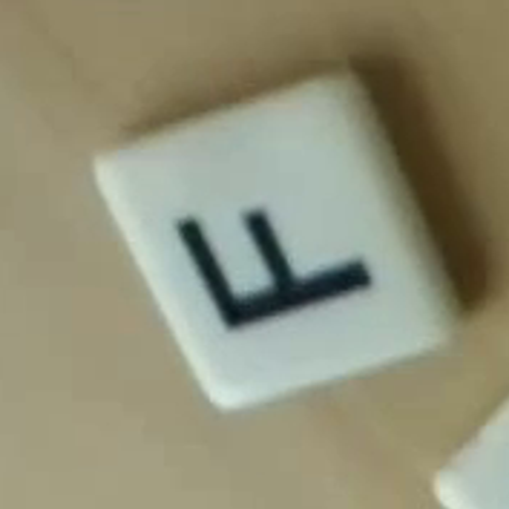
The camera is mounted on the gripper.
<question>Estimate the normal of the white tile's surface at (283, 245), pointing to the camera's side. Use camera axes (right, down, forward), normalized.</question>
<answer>x=-0.32, y=0.25, z=-0.91</answer>
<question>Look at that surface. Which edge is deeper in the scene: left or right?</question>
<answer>left</answer>
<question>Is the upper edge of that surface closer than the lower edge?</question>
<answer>yes</answer>
